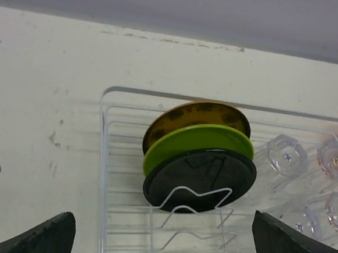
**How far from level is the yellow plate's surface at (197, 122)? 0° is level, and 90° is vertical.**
53°

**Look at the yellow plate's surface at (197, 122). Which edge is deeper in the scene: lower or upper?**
The lower edge

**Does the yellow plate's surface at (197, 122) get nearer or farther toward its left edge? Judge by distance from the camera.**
Nearer

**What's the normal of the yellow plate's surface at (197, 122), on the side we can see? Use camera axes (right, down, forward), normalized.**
x=0.16, y=0.39, z=-0.91

